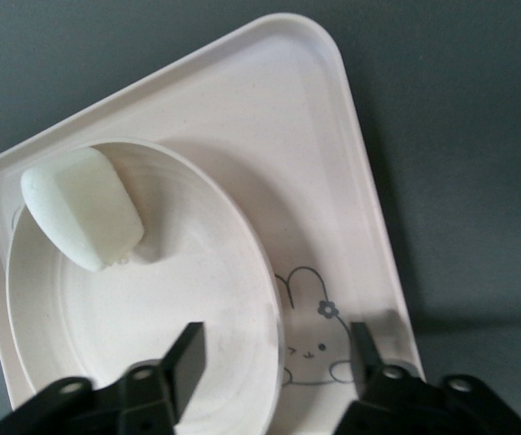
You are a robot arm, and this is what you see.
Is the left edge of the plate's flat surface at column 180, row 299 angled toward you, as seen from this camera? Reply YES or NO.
NO
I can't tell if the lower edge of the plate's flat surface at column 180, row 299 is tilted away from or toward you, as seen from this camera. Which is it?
Away from me.
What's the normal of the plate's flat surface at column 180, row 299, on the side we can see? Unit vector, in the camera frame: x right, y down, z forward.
(-0.42, 0.09, -0.90)
